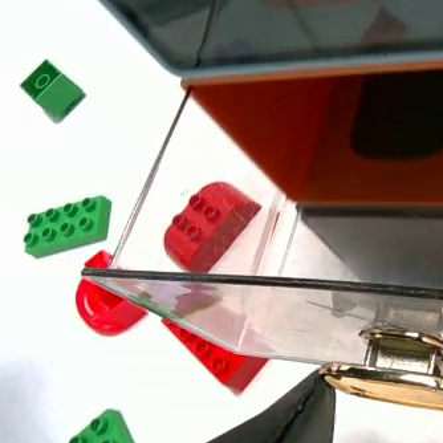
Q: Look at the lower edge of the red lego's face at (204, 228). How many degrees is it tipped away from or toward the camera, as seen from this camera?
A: toward by 4 deg
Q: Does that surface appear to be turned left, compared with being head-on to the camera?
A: nope
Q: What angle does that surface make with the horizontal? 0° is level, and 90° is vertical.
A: 88 deg
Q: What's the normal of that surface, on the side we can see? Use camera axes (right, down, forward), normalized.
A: (0.81, -0.05, -0.58)
